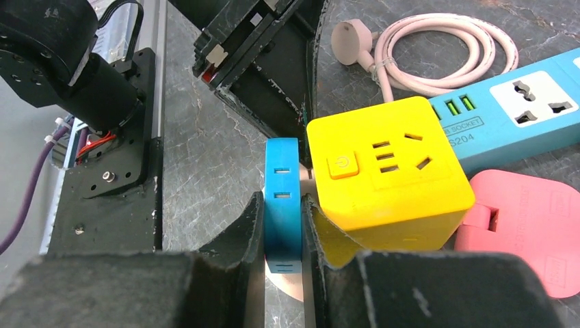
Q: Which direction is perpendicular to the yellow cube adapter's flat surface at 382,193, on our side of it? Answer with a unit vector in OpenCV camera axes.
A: x=-0.14, y=-0.41, z=-0.90
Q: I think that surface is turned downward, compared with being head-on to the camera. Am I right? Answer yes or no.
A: No.
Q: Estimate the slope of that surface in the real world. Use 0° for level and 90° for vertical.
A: 9 degrees.
